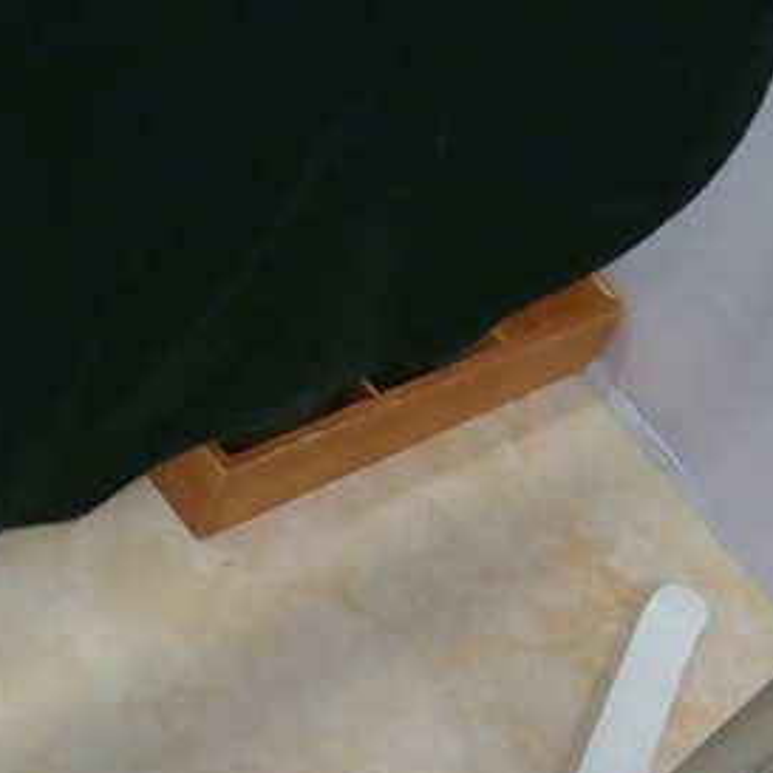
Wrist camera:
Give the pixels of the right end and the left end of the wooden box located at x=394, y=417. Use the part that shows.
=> x=624, y=312 and x=171, y=519
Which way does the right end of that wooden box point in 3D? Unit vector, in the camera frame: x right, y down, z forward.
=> [0.71, -0.30, 0.64]
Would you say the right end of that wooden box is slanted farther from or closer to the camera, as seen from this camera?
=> farther from the camera
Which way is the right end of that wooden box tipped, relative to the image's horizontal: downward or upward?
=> upward
